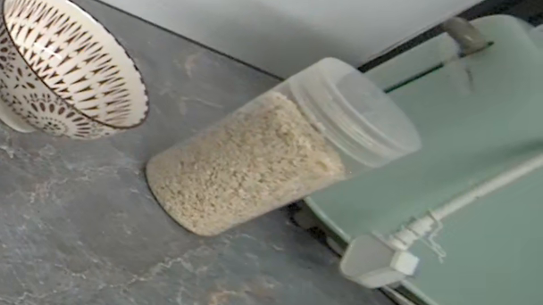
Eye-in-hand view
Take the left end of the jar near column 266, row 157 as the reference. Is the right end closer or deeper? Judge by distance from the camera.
closer
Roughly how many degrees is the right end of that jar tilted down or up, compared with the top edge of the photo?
up by 26°
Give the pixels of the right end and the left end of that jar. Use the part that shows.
column 389, row 97 and column 163, row 208
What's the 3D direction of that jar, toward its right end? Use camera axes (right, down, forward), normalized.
x=0.79, y=-0.53, z=-0.31
